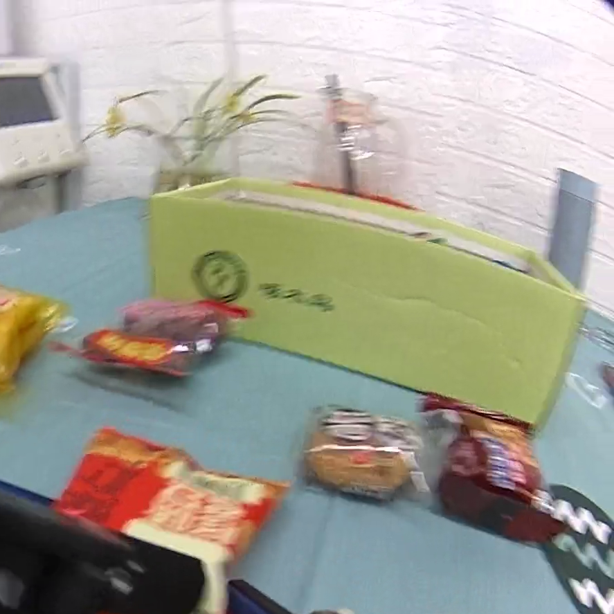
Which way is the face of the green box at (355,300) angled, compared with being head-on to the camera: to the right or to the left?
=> left
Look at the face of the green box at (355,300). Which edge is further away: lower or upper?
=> lower
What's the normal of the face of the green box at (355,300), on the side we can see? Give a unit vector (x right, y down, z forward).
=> (-0.23, 0.30, -0.93)
